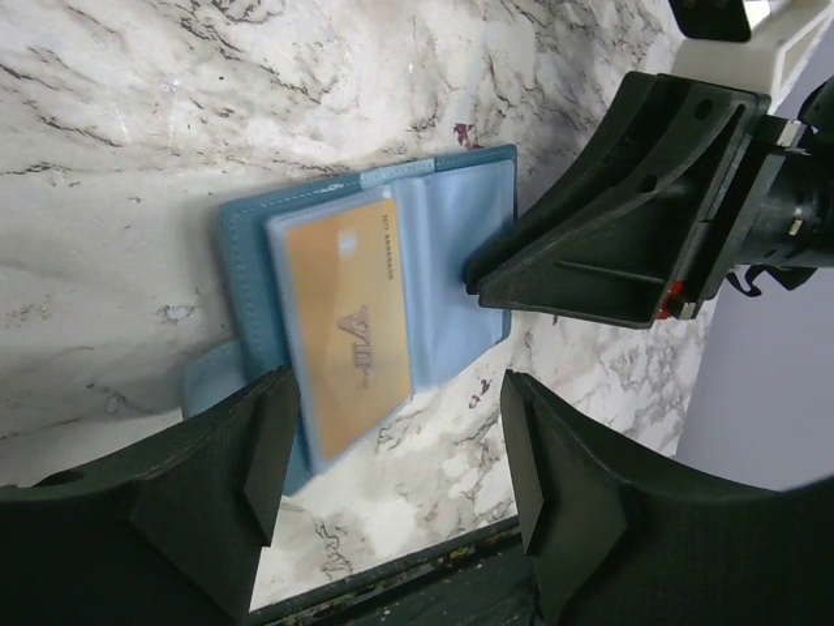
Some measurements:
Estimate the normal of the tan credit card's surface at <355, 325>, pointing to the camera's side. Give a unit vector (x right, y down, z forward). [0.77, 0.20, -0.61]
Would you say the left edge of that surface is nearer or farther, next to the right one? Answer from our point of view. Nearer
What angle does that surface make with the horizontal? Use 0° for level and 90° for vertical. 4°
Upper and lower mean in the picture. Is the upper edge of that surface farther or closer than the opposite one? Closer
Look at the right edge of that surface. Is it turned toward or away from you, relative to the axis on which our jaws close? Away
